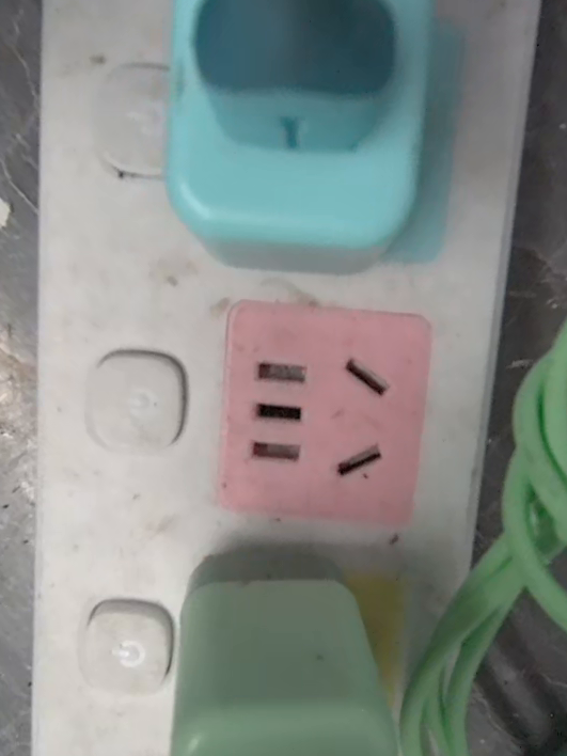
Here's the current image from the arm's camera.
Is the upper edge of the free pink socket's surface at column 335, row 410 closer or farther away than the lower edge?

closer

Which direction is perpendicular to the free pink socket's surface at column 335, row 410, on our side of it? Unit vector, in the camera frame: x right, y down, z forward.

x=-0.03, y=0.13, z=-0.99

